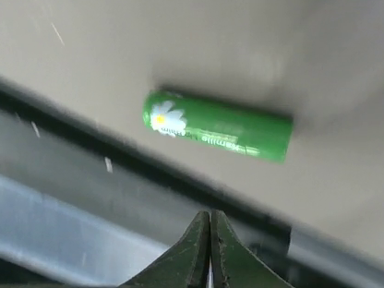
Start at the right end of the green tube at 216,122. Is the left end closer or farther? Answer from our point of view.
farther
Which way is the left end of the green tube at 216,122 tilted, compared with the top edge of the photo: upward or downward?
up
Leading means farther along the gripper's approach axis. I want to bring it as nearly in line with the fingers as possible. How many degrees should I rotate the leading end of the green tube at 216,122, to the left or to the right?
turn it 73 degrees right
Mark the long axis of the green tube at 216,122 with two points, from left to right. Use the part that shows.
144,101 and 288,143
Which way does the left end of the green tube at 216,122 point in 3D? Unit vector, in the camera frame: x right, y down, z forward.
(-0.94, -0.28, 0.20)
